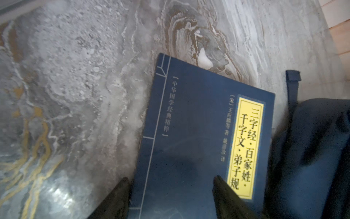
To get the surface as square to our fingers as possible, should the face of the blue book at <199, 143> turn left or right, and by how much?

Turn it 18° left

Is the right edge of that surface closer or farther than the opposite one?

Farther

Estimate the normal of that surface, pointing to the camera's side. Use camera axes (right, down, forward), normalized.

(0.31, -0.07, -0.95)

